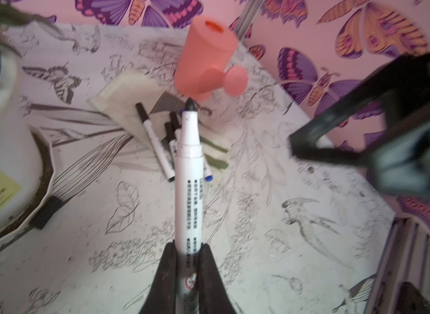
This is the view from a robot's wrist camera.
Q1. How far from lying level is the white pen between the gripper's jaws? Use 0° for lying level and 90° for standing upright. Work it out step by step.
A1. Ends: lower 187,313; upper 189,98
Axis, upper to lower (right, down, forward): (-0.02, 1.00, 0.09)
Up: (0.45, -0.49, -0.74)
Result: 34°

